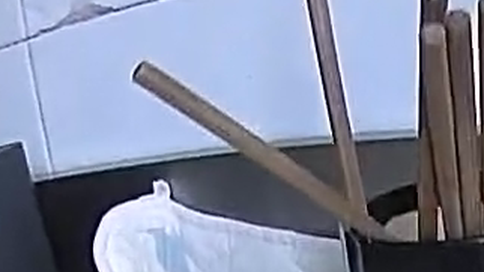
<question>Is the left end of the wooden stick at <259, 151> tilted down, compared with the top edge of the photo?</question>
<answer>nope</answer>
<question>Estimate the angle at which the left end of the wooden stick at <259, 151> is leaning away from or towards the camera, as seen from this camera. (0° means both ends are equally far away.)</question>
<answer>towards by 26 degrees</answer>
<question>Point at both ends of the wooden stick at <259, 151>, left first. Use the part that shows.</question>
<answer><135, 66> and <383, 238></answer>
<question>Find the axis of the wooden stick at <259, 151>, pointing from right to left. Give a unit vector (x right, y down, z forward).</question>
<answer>[-0.74, -0.53, -0.41]</answer>
